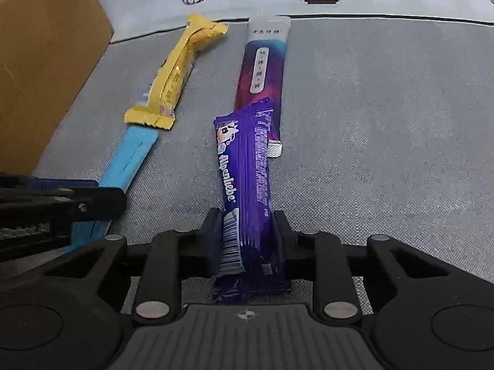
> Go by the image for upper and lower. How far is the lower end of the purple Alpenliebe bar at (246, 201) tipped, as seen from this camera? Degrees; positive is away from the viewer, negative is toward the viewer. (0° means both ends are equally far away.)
-34
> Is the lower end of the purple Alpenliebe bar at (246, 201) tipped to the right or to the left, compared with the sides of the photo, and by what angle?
4 degrees right
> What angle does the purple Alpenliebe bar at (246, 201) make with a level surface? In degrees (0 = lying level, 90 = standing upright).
2 degrees
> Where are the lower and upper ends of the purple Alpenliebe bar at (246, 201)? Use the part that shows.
(254, 303) and (240, 99)
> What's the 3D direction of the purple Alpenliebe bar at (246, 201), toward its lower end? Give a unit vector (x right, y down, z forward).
[0.06, 0.84, -0.54]
